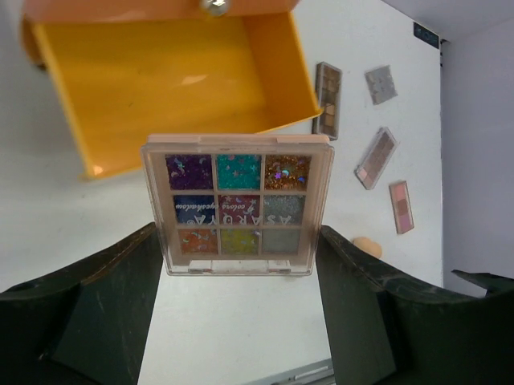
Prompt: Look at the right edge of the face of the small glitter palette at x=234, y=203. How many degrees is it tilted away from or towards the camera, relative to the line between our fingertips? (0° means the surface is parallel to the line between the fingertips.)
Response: Away from the camera by 1 degree

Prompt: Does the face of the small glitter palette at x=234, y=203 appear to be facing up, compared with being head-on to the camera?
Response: Nope

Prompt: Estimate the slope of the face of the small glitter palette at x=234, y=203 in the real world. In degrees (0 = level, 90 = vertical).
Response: 45 degrees

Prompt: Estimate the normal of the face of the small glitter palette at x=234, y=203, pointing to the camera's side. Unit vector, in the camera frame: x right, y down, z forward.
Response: [0.02, 0.52, -0.85]

